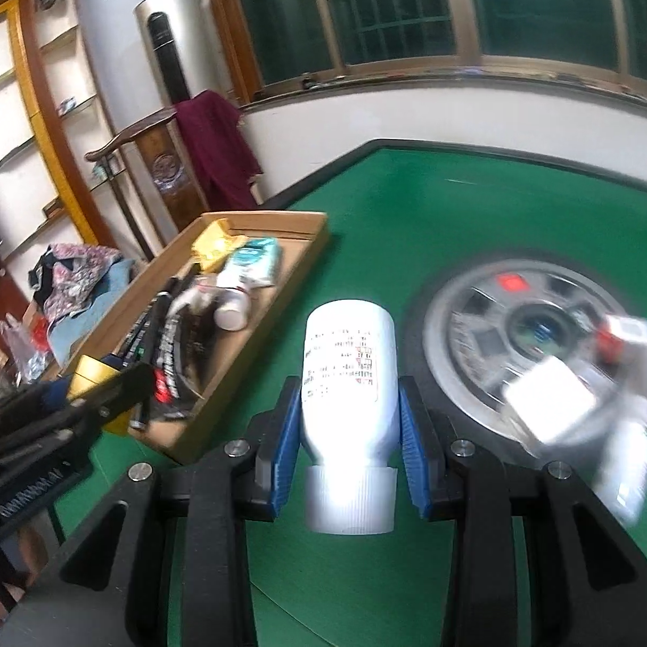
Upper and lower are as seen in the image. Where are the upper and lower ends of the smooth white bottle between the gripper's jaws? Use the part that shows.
(351, 299) and (351, 535)
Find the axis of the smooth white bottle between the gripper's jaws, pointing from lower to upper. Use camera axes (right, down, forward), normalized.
x=0.04, y=-0.91, z=0.41
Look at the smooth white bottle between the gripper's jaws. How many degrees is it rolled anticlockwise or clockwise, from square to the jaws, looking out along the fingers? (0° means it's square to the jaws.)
0 deg.
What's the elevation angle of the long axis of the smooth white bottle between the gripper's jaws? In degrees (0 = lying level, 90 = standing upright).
20 deg.
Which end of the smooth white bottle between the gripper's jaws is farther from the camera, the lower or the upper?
The upper end.
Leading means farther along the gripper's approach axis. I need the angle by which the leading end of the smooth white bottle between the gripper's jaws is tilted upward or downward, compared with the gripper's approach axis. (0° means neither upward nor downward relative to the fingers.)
Upward by 48 deg.
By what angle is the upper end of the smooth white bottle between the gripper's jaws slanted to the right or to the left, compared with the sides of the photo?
0 deg.
